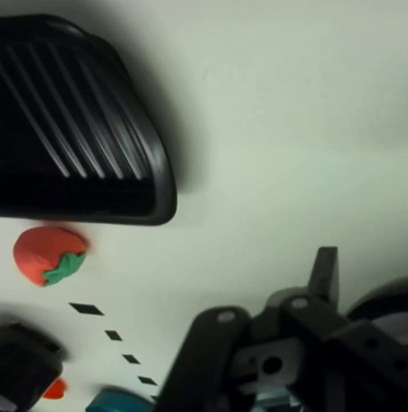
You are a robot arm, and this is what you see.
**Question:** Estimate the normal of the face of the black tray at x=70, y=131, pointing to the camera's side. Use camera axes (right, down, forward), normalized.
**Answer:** [-0.45, 0.67, -0.60]

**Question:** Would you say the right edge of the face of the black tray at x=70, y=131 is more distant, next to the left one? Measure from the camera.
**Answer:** No

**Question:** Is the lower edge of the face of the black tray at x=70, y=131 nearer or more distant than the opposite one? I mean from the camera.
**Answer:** More distant

